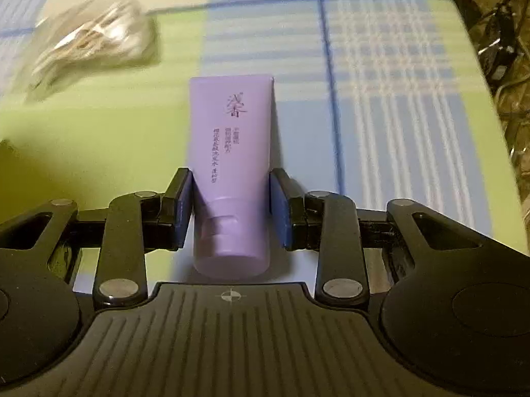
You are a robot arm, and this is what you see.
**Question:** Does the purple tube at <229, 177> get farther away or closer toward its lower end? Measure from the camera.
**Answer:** closer

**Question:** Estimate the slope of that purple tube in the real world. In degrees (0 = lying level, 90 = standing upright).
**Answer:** 1°

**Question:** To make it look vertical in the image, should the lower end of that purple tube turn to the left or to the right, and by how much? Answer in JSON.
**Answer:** {"turn": "none", "degrees": 0}

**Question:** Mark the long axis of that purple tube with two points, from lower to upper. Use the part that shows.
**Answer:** <229, 279> and <230, 74>

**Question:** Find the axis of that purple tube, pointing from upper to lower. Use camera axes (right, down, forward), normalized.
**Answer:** x=0.04, y=0.95, z=-0.32

